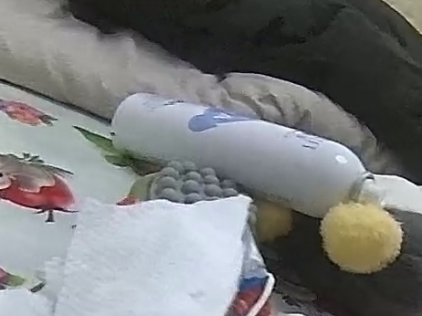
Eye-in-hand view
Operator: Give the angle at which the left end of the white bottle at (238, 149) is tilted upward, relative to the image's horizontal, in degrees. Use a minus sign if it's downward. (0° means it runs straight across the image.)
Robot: 18
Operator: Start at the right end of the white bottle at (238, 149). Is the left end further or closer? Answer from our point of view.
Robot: Further
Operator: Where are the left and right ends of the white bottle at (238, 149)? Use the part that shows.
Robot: (113, 113) and (360, 194)
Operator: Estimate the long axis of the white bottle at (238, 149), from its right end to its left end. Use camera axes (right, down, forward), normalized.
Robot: x=-0.80, y=-0.28, z=0.53
